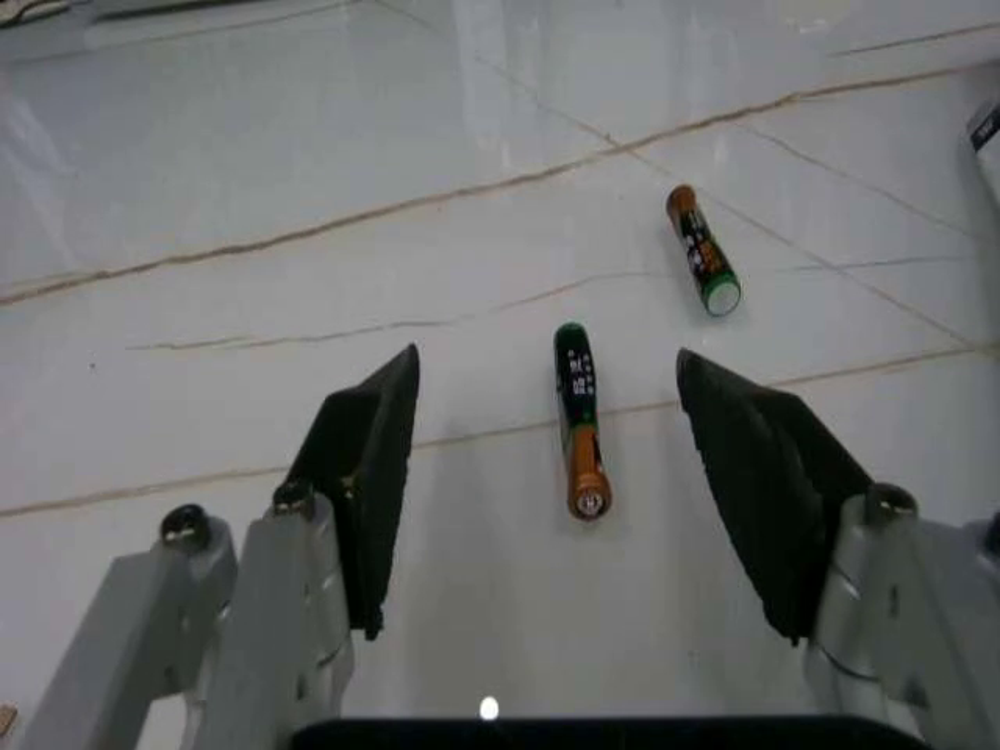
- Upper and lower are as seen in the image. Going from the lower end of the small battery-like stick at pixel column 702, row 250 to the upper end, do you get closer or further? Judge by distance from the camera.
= Further
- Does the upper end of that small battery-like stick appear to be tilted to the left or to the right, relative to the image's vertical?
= Left
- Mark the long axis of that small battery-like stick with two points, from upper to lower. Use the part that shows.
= column 675, row 189 and column 729, row 311
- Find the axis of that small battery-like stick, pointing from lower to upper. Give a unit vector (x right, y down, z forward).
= [-0.04, -0.69, 0.72]
